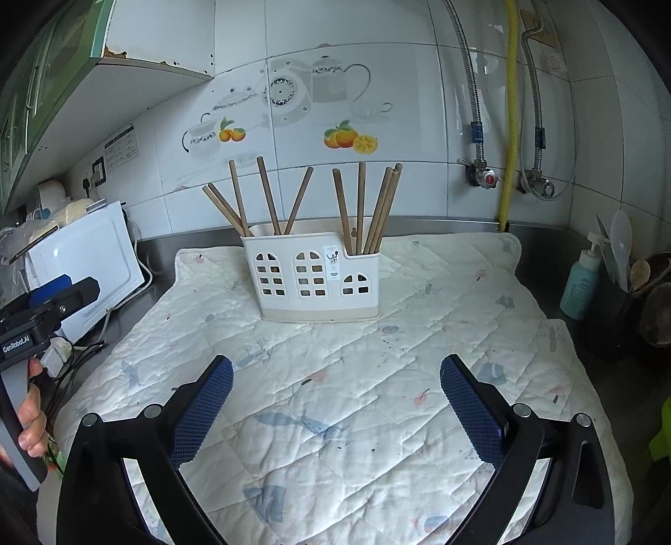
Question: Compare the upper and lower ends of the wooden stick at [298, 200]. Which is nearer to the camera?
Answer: upper

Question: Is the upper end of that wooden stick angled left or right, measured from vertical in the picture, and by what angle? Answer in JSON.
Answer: {"direction": "right", "degrees": 20}

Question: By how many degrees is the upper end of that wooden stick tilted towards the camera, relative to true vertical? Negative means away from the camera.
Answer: 11

